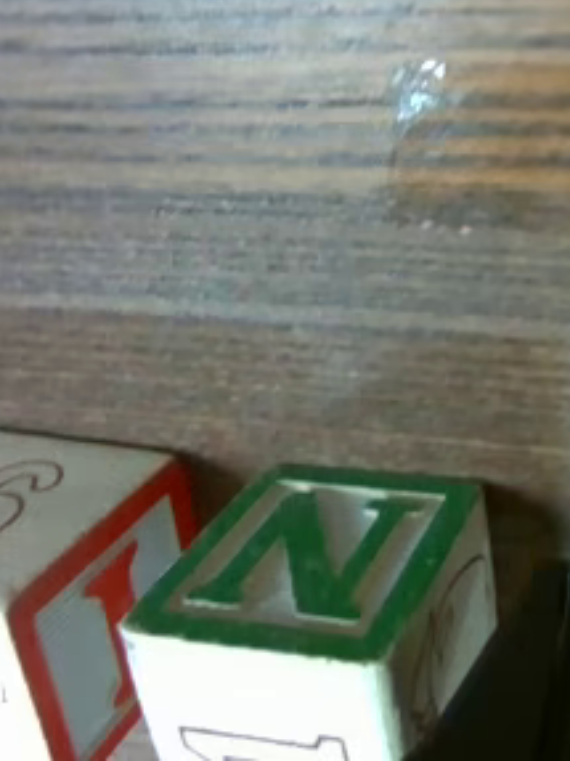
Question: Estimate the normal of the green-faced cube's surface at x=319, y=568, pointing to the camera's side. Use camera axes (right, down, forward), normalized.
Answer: [-0.16, -0.89, -0.43]

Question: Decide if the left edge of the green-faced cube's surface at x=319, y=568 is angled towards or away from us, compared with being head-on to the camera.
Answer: Away

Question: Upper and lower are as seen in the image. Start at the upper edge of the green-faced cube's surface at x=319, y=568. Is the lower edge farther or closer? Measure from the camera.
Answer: Closer

